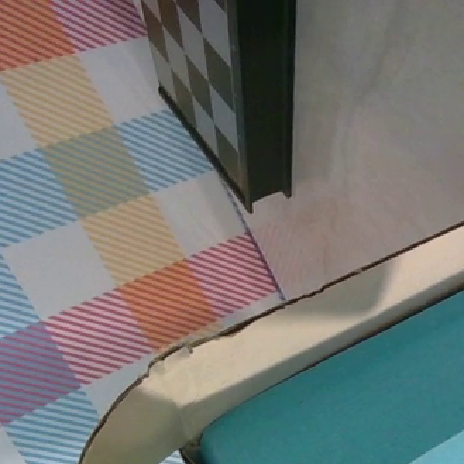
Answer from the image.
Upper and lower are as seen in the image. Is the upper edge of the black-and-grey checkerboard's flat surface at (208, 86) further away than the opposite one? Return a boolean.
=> false
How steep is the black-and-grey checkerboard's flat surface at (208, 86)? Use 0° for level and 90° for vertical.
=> 0 degrees
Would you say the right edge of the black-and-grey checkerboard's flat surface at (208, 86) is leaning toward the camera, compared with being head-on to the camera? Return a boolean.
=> true
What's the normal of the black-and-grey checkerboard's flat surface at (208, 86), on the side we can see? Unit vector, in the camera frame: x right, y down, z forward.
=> x=-0.88, y=0.40, z=-0.26
